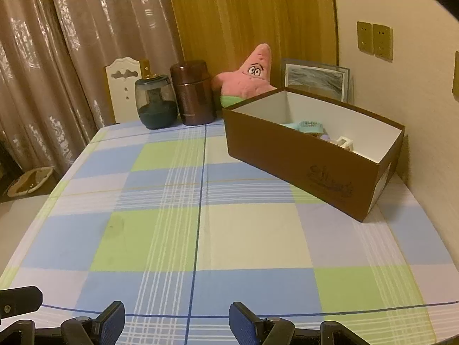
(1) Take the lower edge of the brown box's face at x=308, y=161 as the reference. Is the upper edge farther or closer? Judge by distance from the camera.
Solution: closer
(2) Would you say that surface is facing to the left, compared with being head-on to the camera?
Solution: yes
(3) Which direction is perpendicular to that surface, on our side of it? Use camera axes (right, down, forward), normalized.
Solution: x=-0.70, y=0.45, z=-0.56
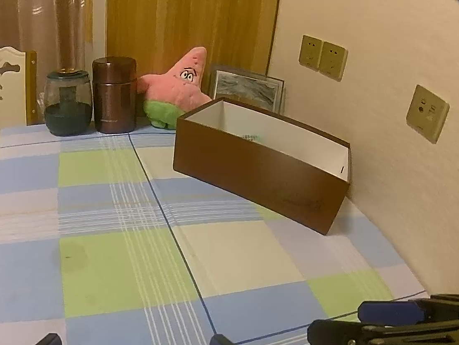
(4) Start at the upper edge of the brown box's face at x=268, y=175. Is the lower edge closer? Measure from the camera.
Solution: no
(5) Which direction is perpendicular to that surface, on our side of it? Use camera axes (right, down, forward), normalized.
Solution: x=-0.36, y=0.39, z=-0.85
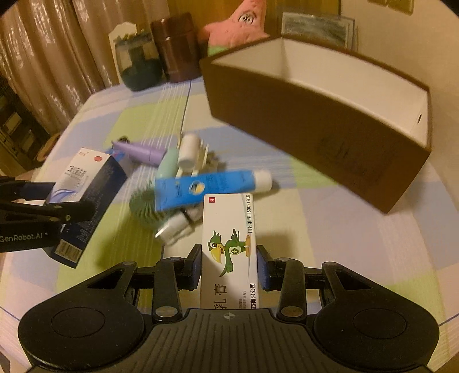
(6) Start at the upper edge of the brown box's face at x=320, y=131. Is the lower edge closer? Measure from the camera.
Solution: no
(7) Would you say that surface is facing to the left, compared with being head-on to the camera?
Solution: yes
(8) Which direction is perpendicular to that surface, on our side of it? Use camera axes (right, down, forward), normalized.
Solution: x=-0.69, y=0.63, z=-0.36
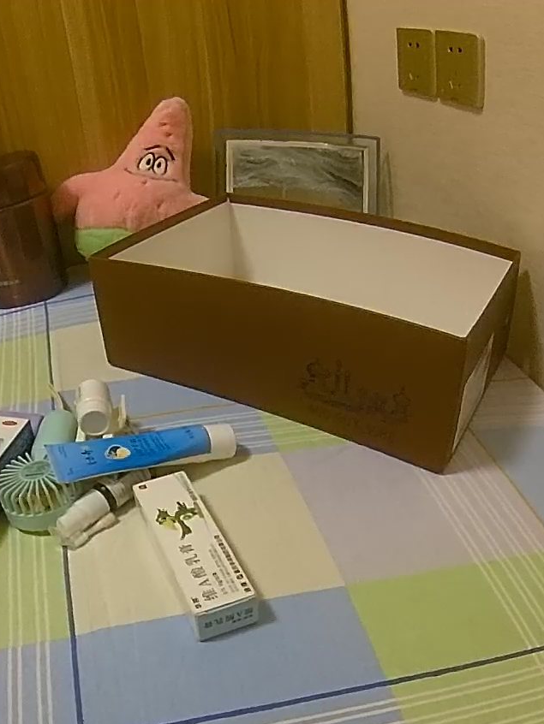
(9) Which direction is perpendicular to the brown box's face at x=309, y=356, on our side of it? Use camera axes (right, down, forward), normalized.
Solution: x=-0.49, y=0.45, z=-0.75
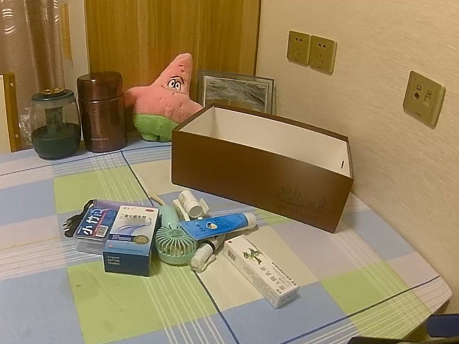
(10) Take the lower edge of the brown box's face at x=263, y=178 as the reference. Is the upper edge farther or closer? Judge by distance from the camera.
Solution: closer
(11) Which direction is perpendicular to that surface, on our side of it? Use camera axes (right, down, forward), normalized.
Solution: x=-0.29, y=0.42, z=-0.86
